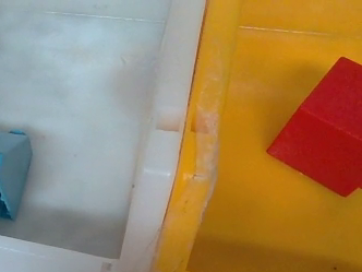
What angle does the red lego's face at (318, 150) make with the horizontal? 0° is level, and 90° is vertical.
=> 84 degrees.
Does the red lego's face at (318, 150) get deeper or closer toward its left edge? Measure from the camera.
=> Deeper.
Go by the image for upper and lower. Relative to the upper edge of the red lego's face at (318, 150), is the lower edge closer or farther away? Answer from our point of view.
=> Farther away.
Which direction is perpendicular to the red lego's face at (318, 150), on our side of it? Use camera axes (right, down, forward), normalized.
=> x=-0.49, y=0.64, z=-0.59
